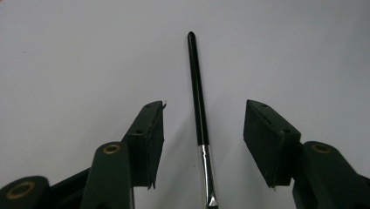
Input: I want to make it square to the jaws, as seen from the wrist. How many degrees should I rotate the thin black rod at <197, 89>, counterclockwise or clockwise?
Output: Turn it clockwise by 5°.
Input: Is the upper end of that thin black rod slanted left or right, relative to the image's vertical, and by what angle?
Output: Left by 6°.
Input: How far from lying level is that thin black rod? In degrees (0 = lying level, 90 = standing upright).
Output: 1°.
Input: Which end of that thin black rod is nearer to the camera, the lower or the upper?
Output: Lower.
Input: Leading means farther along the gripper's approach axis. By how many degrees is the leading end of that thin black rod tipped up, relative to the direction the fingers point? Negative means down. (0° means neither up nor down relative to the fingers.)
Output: 46
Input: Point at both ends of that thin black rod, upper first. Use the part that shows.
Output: <190, 31> and <203, 144>
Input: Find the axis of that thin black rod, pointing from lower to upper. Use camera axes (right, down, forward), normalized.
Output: x=-0.07, y=-0.90, z=0.44
